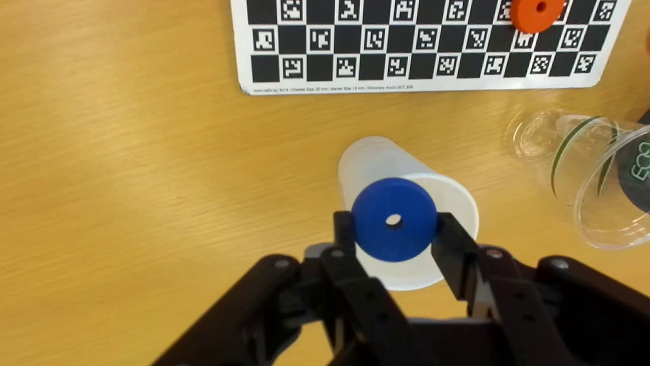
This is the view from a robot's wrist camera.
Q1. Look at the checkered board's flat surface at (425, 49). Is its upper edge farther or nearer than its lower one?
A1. nearer

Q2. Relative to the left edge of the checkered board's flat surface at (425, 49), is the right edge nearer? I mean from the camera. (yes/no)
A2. no

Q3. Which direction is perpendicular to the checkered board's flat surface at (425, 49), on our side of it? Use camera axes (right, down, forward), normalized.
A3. x=0.14, y=0.51, z=-0.85

